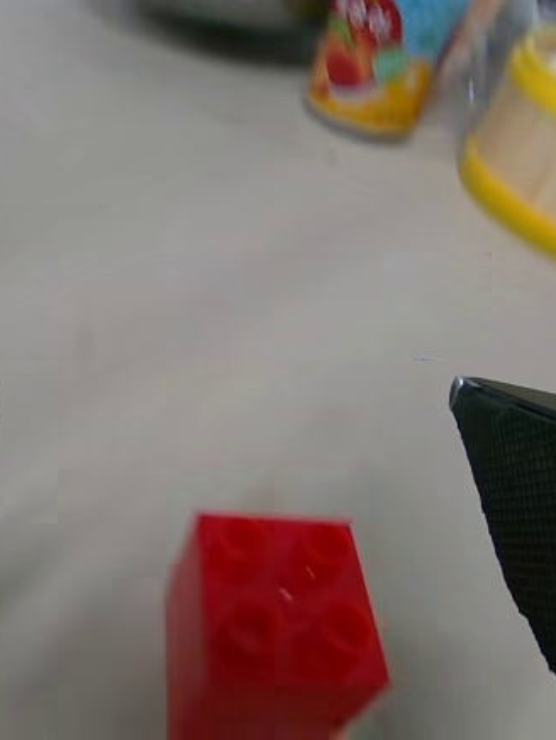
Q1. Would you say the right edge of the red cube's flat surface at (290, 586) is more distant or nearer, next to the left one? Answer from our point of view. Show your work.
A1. Normal (right, down, forward): x=0.19, y=-0.70, z=-0.68
Result: more distant

